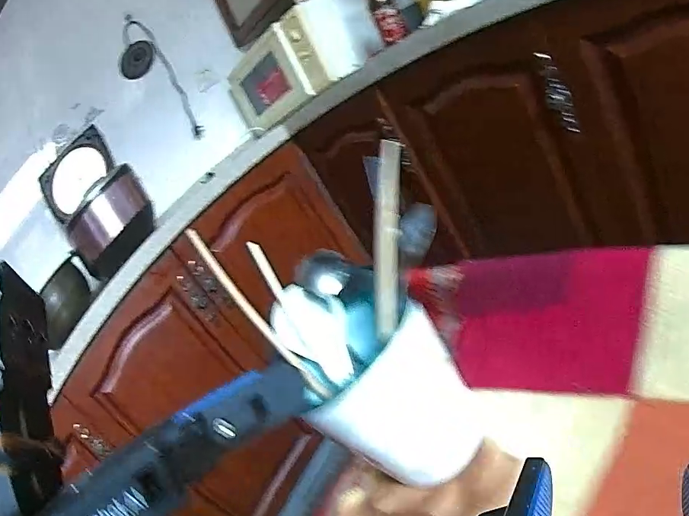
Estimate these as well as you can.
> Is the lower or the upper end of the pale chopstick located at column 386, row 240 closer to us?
Upper.
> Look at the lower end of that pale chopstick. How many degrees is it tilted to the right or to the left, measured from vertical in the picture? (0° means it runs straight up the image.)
1 deg left.
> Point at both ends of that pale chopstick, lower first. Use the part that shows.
column 388, row 344 and column 391, row 138
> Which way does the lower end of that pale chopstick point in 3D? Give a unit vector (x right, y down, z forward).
x=0.05, y=0.96, z=0.28
